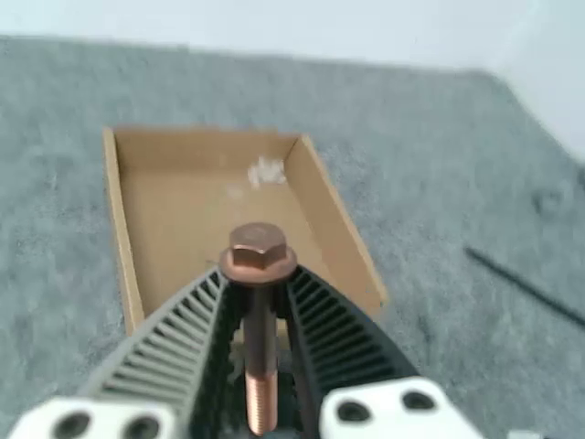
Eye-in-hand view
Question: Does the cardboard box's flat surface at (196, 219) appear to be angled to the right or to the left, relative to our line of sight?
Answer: Right.

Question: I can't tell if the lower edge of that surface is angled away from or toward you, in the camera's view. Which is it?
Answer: Toward.

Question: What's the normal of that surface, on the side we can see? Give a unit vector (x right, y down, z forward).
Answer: [0.34, -0.60, -0.73]

